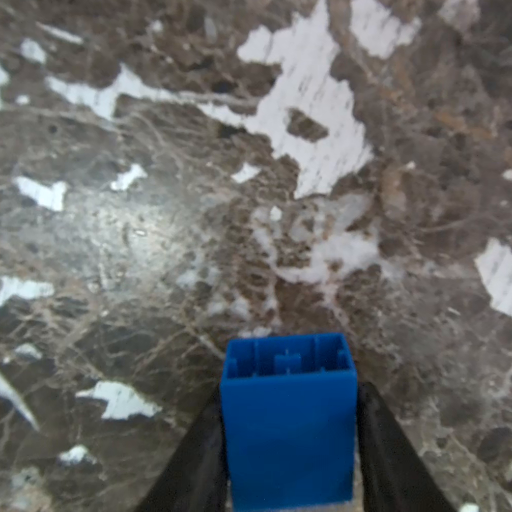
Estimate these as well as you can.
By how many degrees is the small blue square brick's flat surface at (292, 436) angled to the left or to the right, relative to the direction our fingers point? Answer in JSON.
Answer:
{"direction": "right", "degrees": 4}
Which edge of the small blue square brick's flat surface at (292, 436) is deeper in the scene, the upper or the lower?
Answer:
The lower edge
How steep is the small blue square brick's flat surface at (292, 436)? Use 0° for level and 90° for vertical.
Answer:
4 degrees
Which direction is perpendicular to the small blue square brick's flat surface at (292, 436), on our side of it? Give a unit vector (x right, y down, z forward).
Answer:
x=-0.03, y=0.33, z=-0.94
